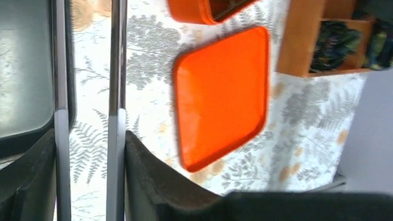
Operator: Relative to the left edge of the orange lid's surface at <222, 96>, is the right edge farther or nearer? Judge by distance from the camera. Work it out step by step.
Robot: Normal (right, down, forward): [0.71, 0.30, -0.63]
Result: farther
